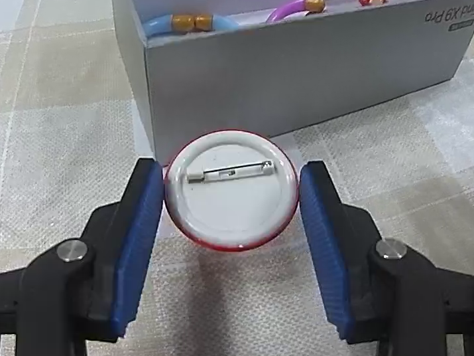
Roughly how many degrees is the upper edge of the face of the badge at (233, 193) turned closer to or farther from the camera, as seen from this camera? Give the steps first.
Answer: Normal (right, down, forward): x=0.00, y=-0.43, z=-0.90
Result: farther from the camera by 23°
